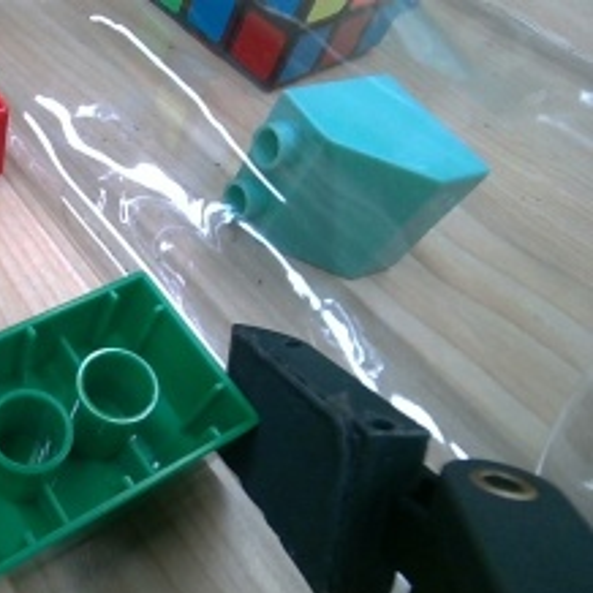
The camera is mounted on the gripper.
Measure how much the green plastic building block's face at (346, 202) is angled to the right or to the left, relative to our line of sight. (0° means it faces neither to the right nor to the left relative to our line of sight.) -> To the left by 11 degrees
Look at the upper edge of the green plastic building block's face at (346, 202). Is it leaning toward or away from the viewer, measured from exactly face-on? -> Toward the viewer
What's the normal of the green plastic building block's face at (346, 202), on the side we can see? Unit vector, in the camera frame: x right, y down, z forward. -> x=-0.22, y=0.69, z=-0.69
